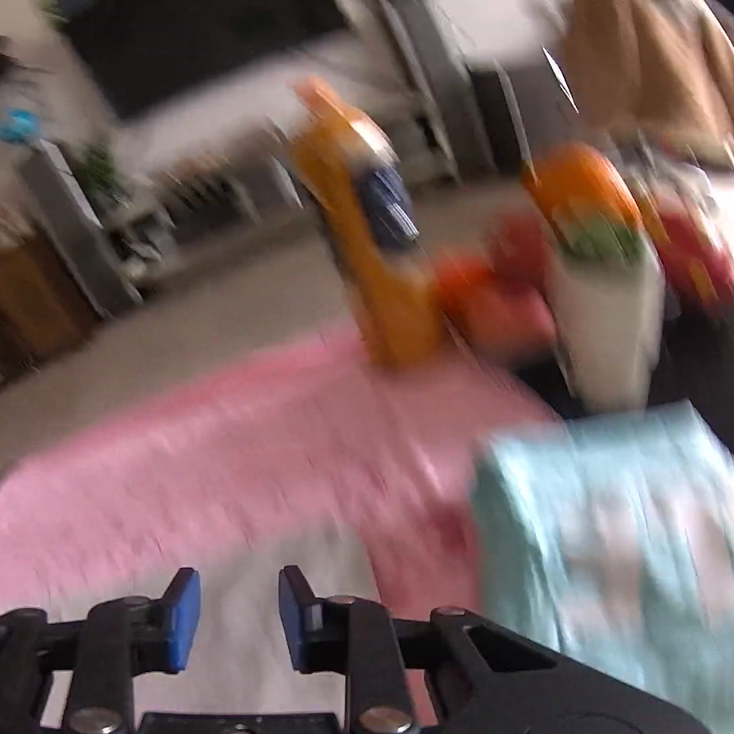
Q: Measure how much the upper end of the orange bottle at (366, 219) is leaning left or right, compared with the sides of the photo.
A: 19 degrees left.
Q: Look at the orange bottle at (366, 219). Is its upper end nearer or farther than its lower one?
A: Nearer.
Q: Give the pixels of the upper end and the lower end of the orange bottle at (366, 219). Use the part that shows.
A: (311, 78) and (410, 365)
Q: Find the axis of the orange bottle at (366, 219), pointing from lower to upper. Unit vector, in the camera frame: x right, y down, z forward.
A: [-0.26, -0.85, -0.46]
